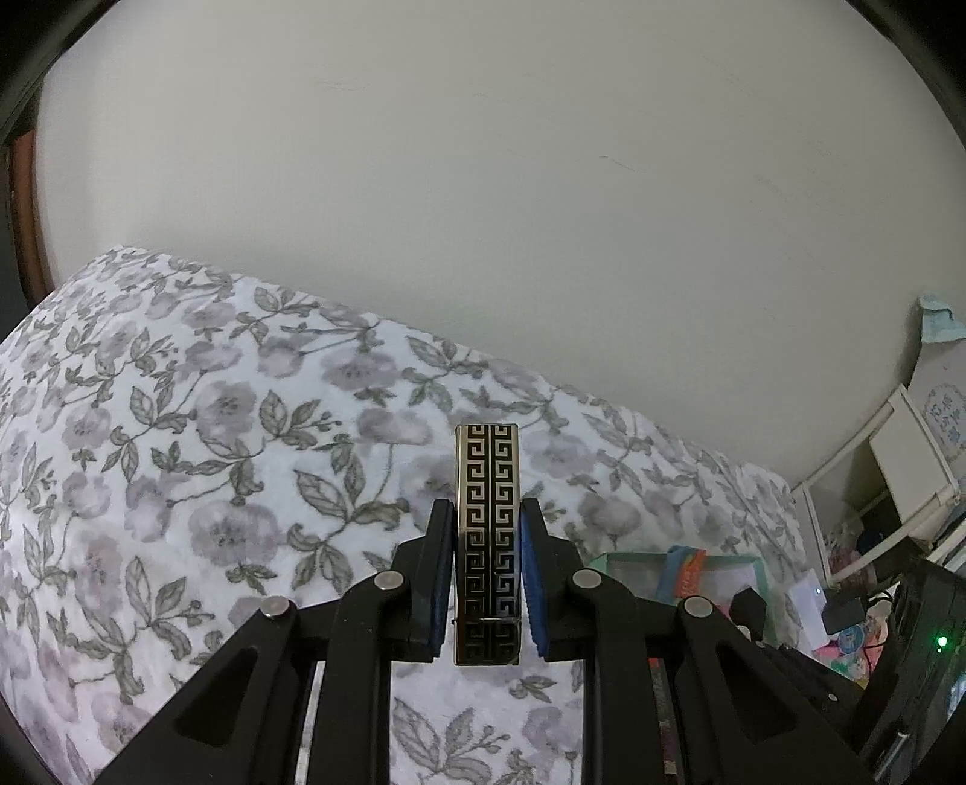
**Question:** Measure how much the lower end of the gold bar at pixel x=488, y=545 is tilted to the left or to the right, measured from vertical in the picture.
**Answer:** To the left by 2°

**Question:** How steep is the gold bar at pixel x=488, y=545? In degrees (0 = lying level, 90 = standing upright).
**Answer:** 17°

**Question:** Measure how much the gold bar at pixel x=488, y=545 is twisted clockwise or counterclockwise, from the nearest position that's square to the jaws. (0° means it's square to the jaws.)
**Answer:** Clockwise by 2°

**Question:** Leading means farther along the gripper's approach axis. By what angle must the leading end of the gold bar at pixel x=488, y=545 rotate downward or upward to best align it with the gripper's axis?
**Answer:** Turn it downward by 51°

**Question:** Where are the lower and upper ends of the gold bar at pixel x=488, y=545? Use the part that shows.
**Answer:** x=483, y=665 and x=491, y=424

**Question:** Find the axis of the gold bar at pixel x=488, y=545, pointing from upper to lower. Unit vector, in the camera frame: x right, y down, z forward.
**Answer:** x=-0.03, y=0.89, z=-0.46

